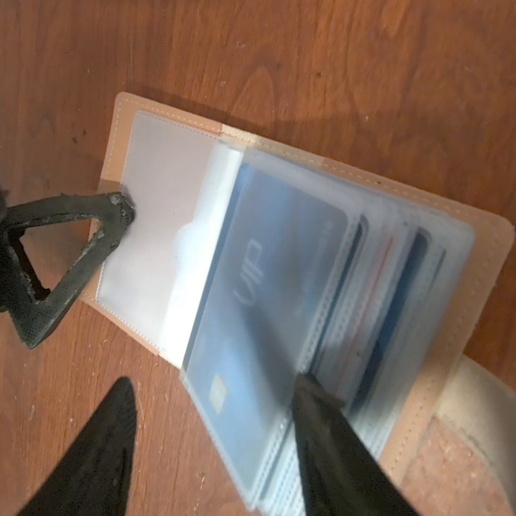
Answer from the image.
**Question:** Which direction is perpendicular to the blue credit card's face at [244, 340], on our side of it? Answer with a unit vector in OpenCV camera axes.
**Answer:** [-0.74, -0.04, -0.67]

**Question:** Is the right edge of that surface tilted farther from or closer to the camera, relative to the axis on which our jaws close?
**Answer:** closer to the camera

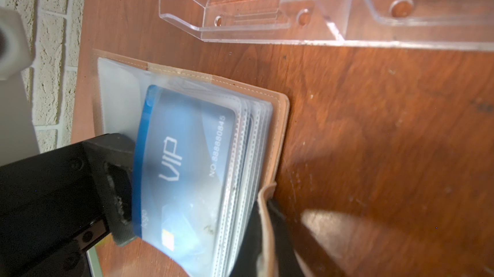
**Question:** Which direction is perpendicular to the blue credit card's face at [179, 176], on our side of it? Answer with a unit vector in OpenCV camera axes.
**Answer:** [-0.40, 0.27, -0.87]

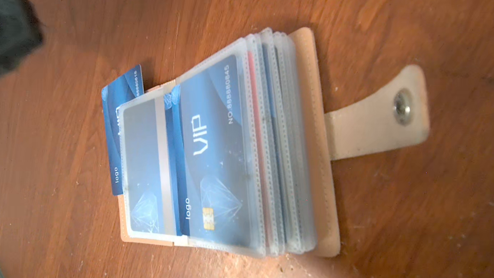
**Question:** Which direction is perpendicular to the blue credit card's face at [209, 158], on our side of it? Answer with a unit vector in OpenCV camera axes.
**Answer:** [-0.55, -0.11, -0.83]

